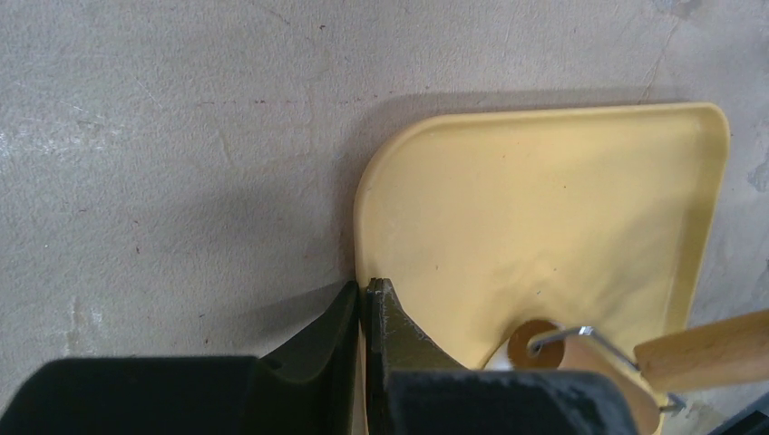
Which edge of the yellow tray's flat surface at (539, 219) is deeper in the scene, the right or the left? the right edge
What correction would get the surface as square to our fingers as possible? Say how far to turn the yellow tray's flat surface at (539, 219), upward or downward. turn it 31° downward
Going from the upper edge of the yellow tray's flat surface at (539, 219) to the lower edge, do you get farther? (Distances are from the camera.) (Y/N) Y
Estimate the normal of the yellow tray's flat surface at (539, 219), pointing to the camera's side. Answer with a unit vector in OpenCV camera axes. x=0.41, y=0.27, z=-0.87
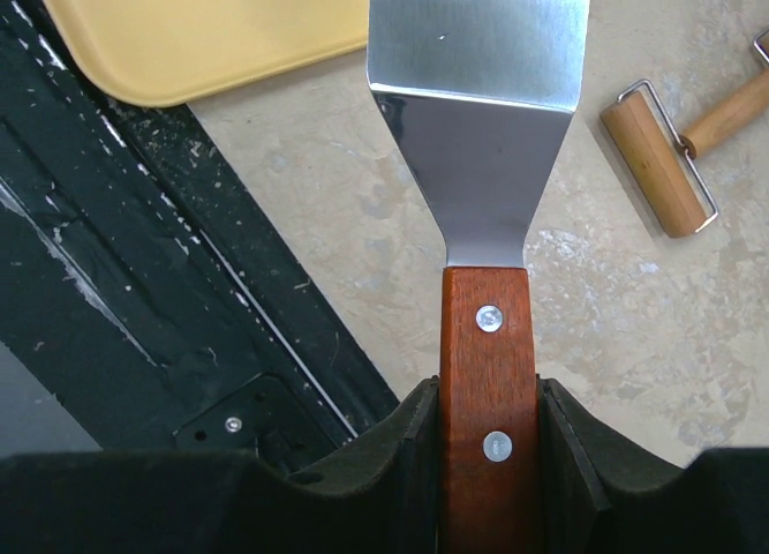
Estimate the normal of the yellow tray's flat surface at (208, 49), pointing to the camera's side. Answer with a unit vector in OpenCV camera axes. x=0.06, y=0.10, z=-0.99
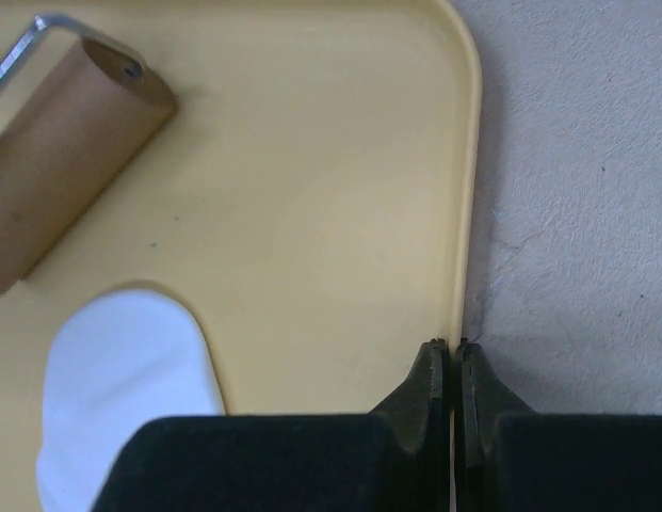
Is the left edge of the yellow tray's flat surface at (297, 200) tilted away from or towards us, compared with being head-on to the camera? away from us
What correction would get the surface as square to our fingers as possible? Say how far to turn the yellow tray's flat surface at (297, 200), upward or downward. turn it 42° downward
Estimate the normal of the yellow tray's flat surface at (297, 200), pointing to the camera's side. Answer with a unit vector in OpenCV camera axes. x=-0.44, y=0.07, z=-0.90
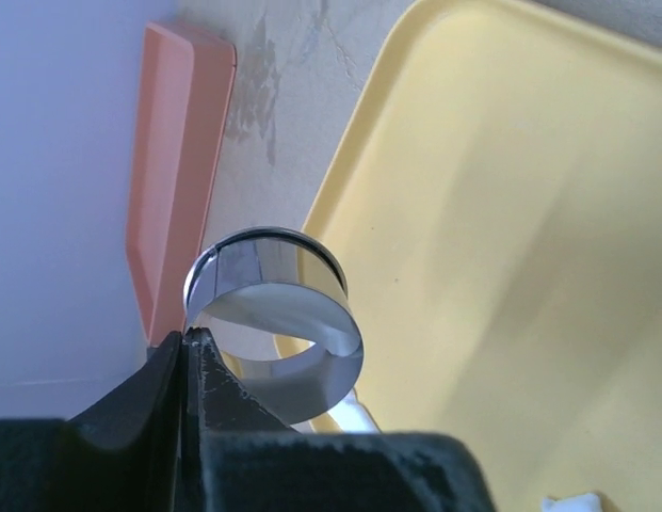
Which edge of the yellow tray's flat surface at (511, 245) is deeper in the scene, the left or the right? the left edge
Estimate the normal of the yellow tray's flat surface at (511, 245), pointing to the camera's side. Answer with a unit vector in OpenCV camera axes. x=-0.82, y=0.01, z=-0.57
